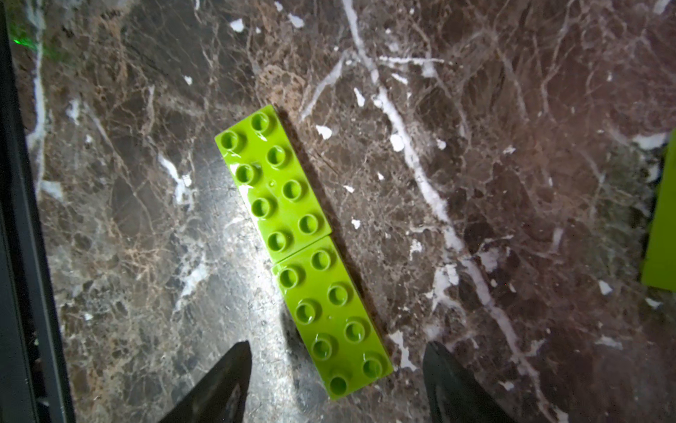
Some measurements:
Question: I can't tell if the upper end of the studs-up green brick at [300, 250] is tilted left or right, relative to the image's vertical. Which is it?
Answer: left

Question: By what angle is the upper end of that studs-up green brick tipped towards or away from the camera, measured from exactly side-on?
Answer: 0°

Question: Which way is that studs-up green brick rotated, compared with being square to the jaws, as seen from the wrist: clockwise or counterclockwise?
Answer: counterclockwise

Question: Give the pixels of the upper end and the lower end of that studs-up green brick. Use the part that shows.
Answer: [240, 116] and [363, 391]

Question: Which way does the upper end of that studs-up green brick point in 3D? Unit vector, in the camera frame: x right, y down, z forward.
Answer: [-0.44, -0.90, 0.07]

